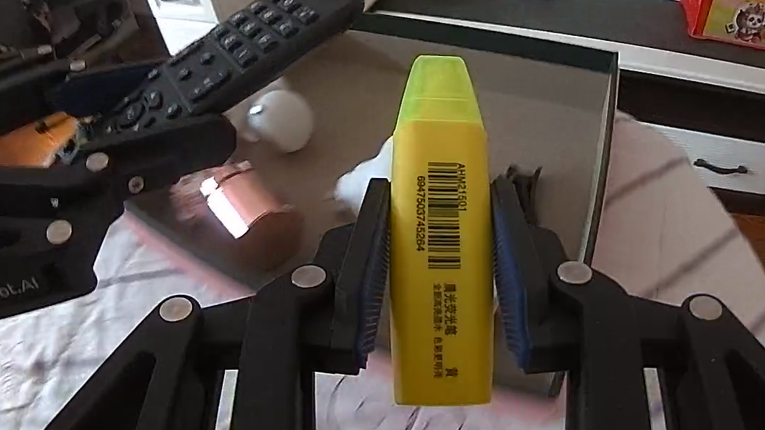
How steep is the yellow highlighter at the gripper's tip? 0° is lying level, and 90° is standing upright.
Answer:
20°.
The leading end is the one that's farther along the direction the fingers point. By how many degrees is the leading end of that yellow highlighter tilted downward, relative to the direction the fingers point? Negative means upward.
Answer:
-44
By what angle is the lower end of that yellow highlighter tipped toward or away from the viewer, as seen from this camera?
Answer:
13° toward the viewer.
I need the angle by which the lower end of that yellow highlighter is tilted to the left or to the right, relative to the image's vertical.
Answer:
0°.
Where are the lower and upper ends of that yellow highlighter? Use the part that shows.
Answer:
<439, 406> and <441, 56>
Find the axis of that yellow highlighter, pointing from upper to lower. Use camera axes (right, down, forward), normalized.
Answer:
x=-0.05, y=0.97, z=-0.23
